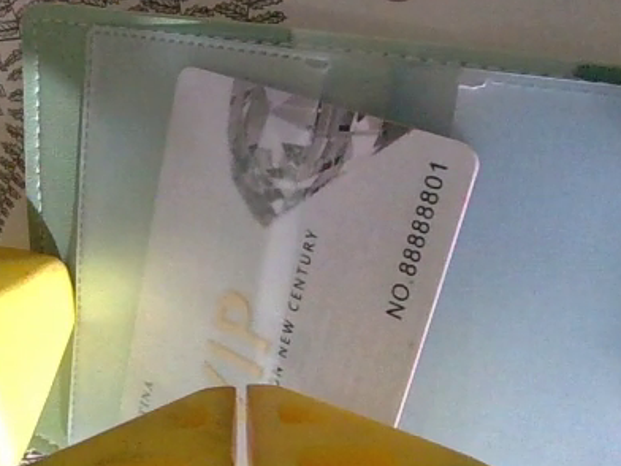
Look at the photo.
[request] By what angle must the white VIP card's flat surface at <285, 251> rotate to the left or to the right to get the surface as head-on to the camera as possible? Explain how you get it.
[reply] Normal (right, down, forward): (-0.45, 0.17, -0.88)
Result: turn it right by 29 deg
